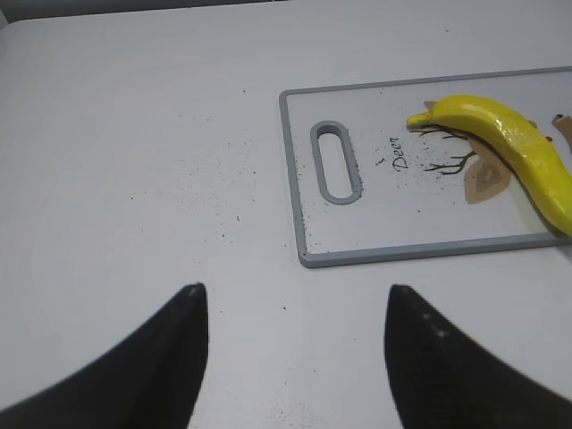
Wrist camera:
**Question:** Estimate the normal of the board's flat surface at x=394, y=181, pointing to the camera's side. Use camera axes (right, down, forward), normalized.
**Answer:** [-0.03, -0.58, -0.82]

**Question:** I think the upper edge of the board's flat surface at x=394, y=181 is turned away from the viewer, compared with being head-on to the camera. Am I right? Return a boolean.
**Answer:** true

